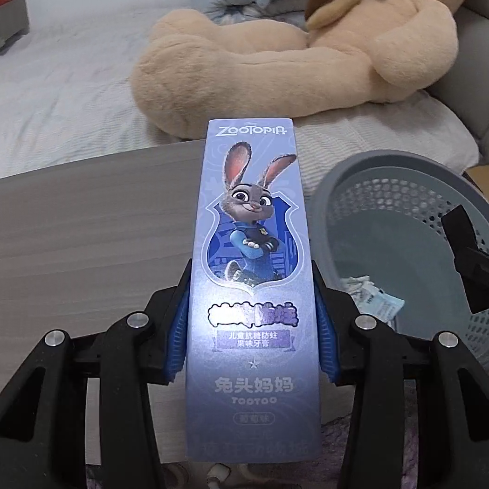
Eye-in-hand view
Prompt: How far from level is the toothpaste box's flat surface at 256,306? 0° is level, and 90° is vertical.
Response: 8°

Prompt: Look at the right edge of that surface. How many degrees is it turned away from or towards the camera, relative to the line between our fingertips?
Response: 0°

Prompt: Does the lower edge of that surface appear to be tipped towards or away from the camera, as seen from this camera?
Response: towards

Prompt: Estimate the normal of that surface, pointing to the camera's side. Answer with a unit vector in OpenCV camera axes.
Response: (-0.01, -0.42, -0.91)

